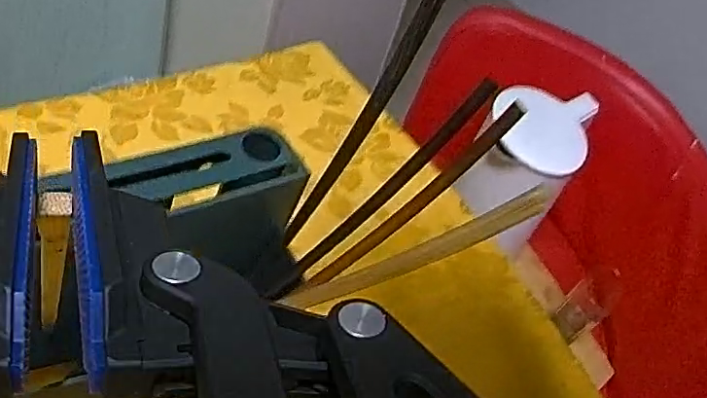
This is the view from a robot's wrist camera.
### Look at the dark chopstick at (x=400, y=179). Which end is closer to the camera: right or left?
right

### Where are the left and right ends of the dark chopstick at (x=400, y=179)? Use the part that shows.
(x=297, y=269) and (x=493, y=80)

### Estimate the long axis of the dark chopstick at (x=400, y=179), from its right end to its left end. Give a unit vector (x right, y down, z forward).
[-0.72, 0.64, 0.27]

